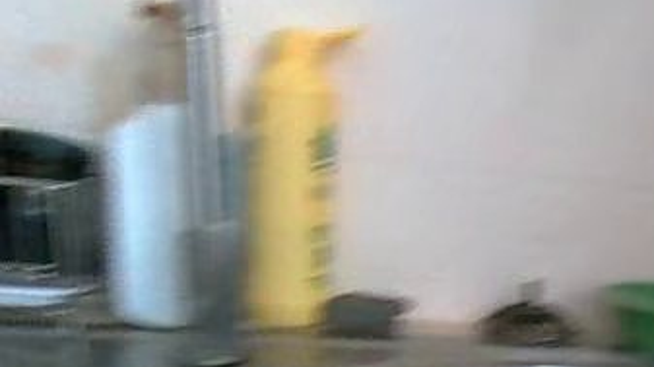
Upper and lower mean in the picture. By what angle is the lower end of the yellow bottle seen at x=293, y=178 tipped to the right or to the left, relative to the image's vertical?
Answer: 1 deg to the left
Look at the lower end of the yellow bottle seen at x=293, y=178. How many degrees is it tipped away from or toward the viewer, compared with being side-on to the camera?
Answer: 1 deg away from the viewer
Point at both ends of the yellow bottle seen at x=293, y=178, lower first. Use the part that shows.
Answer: x=289, y=332 and x=297, y=13
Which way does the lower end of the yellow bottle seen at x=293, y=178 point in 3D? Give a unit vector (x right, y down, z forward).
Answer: [-0.06, 1.00, 0.02]
